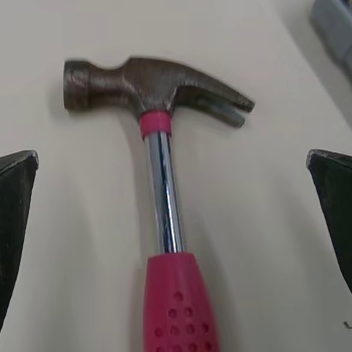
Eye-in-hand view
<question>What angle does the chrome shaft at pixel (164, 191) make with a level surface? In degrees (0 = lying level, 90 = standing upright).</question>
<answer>1°.</answer>
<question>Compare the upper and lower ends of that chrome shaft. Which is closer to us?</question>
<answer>Lower.</answer>
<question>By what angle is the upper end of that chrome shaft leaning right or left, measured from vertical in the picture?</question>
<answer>8° left.</answer>
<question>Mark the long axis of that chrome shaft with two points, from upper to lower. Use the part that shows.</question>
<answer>(155, 132) and (172, 252)</answer>
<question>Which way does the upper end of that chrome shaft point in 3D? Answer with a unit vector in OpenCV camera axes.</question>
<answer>(-0.14, -0.92, 0.36)</answer>
